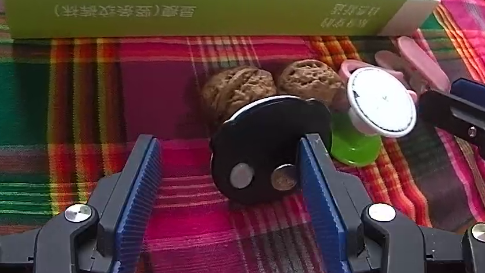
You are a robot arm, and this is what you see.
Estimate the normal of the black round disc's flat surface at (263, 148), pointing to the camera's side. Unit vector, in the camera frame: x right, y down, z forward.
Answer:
x=0.37, y=0.40, z=-0.84
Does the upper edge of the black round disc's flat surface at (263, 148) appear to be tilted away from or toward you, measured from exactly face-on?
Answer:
Toward me
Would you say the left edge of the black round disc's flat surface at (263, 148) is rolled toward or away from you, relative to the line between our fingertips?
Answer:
Toward me
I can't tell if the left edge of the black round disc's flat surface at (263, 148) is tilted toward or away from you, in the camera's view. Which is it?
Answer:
Toward me
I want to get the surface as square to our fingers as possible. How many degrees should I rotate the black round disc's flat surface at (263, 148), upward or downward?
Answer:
Turn it downward by 4°
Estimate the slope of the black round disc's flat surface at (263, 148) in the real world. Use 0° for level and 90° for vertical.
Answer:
49°
